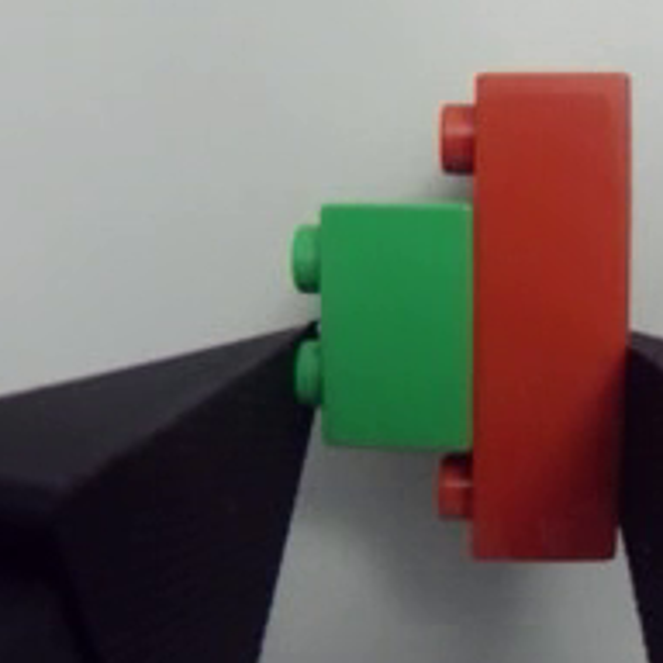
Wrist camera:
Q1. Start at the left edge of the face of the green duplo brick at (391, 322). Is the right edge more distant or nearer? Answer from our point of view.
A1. nearer

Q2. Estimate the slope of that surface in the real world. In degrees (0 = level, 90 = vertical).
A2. 4°

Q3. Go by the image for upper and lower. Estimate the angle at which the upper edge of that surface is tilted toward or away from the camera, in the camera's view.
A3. 5° toward the camera

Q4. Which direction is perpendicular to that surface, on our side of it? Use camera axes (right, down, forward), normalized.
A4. [-0.23, 0.10, -0.97]

